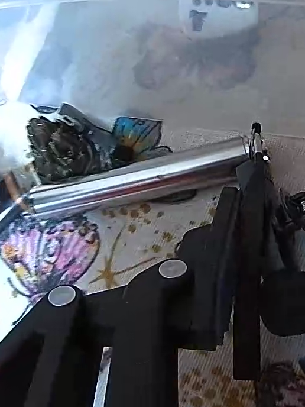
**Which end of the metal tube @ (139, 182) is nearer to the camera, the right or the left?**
the right end

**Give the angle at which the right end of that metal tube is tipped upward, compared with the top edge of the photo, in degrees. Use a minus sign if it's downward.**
13

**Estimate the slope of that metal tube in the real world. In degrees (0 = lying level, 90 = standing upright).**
2 degrees

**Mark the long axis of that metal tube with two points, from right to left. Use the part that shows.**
(254, 153) and (26, 208)

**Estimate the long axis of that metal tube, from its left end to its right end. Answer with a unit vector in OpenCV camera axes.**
[0.93, -0.22, -0.31]

